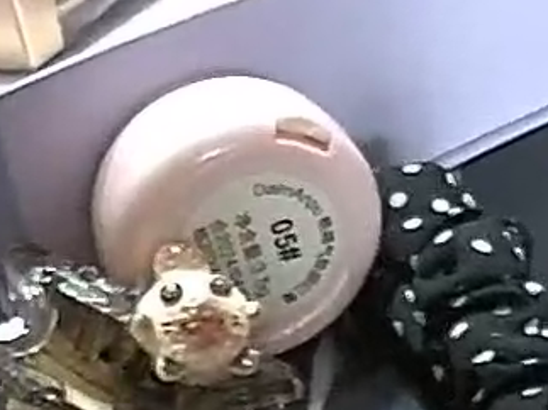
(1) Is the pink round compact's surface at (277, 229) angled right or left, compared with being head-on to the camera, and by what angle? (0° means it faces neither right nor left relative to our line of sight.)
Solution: Right by 24 degrees
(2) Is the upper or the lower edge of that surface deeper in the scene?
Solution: Lower
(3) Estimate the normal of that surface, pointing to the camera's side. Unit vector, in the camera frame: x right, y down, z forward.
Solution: [0.37, 0.38, -0.85]
